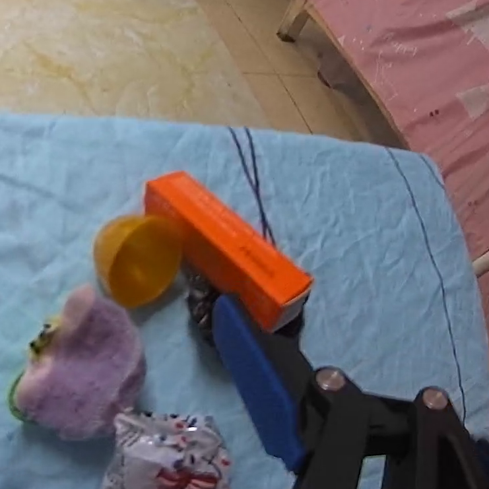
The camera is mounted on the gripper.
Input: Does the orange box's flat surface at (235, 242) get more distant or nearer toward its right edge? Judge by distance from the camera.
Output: more distant
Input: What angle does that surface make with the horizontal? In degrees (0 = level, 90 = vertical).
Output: 23°
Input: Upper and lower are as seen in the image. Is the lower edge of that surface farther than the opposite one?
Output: no
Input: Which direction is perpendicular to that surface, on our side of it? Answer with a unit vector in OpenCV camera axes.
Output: (0.24, -0.70, -0.67)
